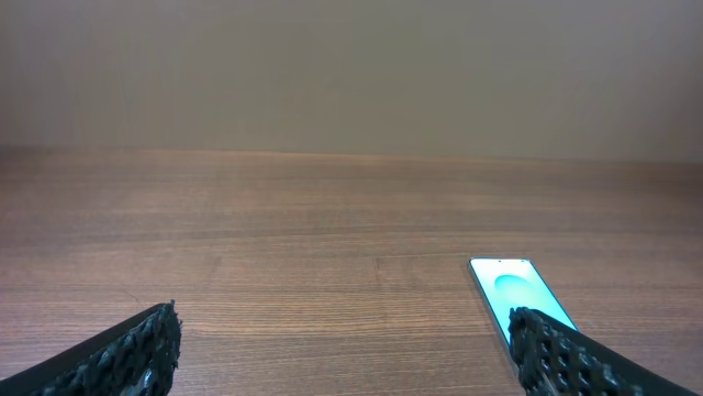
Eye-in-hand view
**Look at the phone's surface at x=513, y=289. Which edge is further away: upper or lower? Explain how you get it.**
Normal (right, down, forward): [0.03, -0.85, -0.53]
Result: The upper edge

